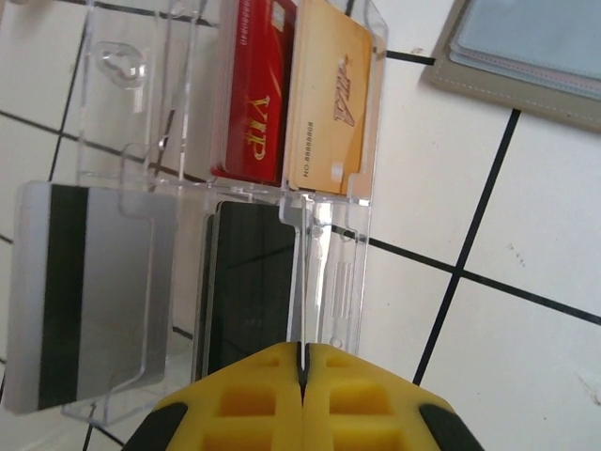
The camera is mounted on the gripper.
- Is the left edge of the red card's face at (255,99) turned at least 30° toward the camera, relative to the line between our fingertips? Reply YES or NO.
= YES
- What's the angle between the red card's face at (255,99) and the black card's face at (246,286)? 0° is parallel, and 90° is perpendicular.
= 11°
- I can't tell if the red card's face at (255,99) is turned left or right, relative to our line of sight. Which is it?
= right
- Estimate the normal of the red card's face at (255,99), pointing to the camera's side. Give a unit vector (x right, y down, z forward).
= (0.80, 0.09, -0.59)
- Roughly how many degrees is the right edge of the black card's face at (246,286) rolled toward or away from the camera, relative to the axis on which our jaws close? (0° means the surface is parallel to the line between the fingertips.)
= away from the camera by 42°
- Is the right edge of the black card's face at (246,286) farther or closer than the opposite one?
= farther
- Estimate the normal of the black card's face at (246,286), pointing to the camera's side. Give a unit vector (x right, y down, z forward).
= (0.67, 0.05, -0.74)
